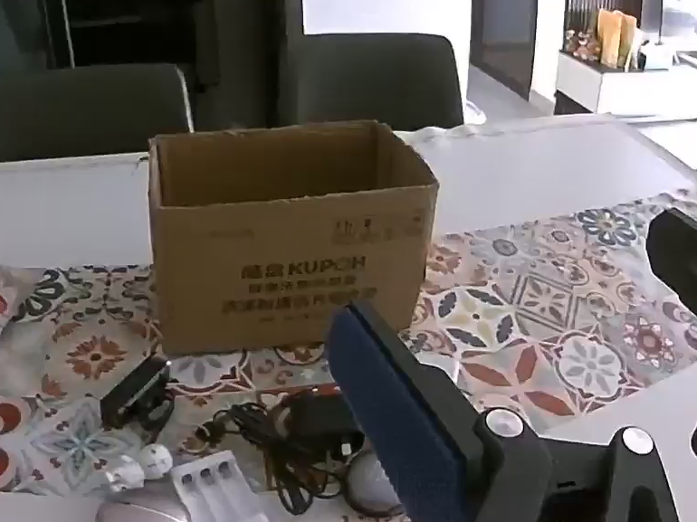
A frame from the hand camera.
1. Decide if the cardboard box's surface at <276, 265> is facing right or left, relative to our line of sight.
Right
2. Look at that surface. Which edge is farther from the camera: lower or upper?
The lower edge
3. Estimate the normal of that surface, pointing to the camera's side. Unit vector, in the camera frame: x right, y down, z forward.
[0.24, 0.58, -0.78]
